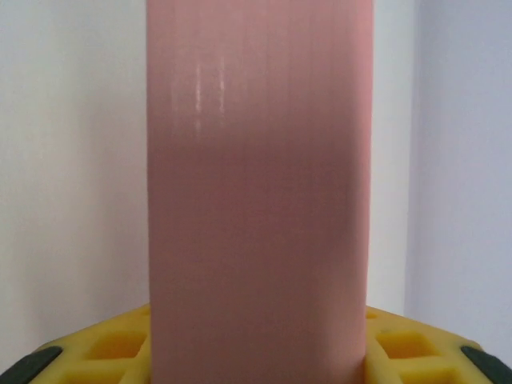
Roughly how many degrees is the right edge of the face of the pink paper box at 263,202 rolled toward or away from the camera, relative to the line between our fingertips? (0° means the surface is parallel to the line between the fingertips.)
Away from the camera by 5 degrees.
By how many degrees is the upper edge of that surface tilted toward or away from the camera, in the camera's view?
Toward the camera by 6 degrees.
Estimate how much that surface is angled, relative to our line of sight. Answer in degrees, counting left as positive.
-6
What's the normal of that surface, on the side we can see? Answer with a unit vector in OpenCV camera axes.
[0.07, 0.07, -1.00]
